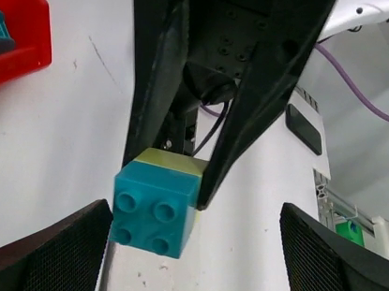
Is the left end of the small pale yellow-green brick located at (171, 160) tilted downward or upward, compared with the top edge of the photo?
up
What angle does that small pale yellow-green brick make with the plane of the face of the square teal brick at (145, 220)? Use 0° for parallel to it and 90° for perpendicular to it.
2°
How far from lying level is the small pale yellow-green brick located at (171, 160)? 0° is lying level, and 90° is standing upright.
43°
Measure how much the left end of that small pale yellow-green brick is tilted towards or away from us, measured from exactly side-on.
10° away
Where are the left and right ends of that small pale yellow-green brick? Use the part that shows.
(137, 152) and (205, 168)
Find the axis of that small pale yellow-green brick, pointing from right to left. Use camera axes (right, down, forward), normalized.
x=-0.97, y=-0.22, z=0.12
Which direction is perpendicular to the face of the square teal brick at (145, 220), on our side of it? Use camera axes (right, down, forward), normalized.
x=-0.12, y=0.18, z=-0.98
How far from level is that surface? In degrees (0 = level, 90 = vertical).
63°
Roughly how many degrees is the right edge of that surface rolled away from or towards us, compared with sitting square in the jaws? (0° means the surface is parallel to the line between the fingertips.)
4° towards
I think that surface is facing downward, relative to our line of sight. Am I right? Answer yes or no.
yes
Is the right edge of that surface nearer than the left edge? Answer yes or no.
yes
